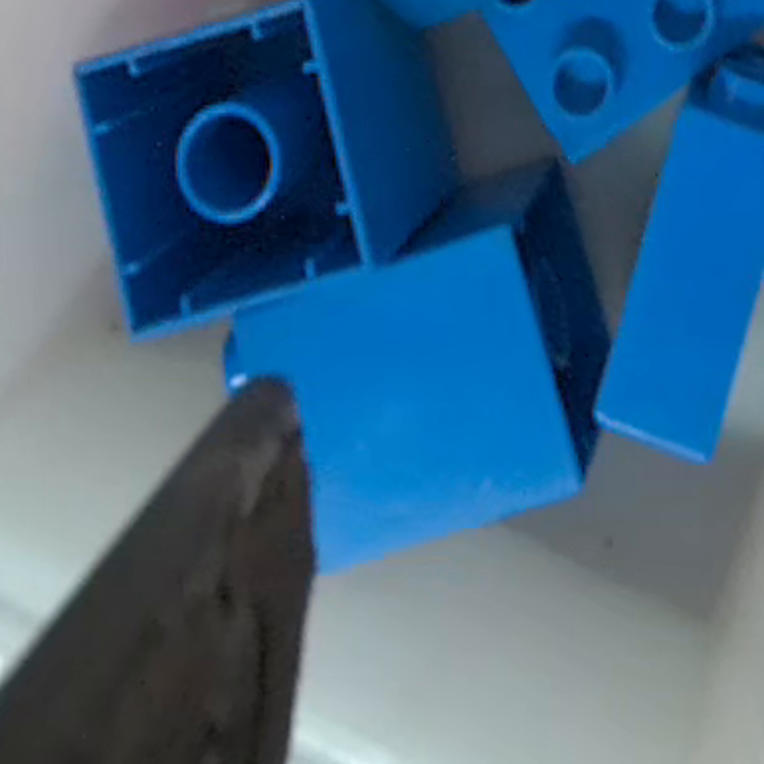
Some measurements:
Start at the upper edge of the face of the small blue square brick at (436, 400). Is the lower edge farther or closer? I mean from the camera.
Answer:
farther
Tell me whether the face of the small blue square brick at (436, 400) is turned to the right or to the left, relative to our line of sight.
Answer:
left
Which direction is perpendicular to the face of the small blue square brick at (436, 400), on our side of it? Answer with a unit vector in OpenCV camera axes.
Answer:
x=-0.31, y=0.35, z=-0.88
